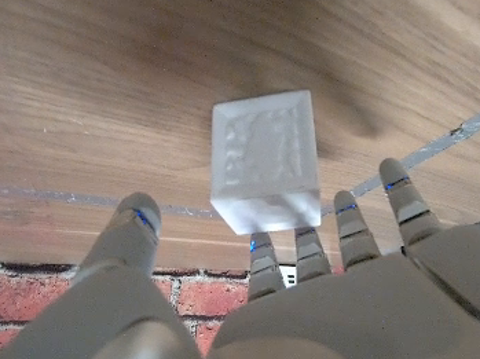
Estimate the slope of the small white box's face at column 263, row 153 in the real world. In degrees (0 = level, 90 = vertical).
89 deg
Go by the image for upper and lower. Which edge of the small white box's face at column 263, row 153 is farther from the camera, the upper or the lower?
the upper edge
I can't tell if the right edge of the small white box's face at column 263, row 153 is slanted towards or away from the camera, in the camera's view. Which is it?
towards the camera
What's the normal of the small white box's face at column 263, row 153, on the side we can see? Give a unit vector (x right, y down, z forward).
x=-0.27, y=-0.41, z=-0.87
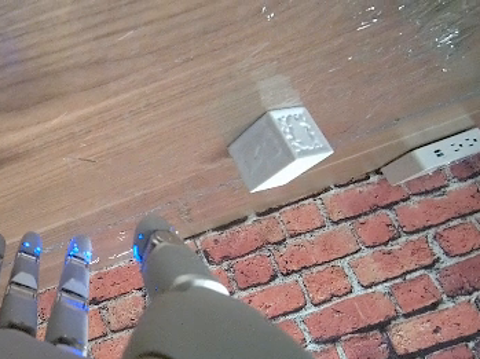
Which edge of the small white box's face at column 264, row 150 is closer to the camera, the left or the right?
the right edge
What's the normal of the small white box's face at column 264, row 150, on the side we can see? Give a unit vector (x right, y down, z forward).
x=-0.54, y=0.06, z=-0.84
